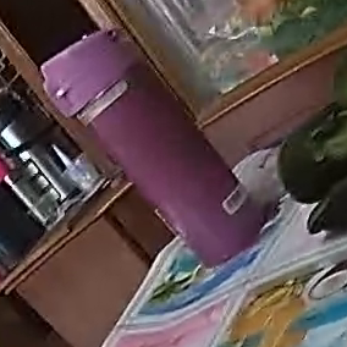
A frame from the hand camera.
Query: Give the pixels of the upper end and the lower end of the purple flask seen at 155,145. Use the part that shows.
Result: 76,36 and 240,255
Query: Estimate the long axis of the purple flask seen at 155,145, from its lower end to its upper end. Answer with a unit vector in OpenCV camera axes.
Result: [-0.61, -0.77, -0.16]
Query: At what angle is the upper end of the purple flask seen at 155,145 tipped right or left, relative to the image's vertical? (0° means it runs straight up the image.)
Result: left by 37 deg
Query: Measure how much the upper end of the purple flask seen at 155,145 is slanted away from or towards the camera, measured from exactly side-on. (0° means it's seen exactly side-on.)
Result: towards the camera by 7 deg
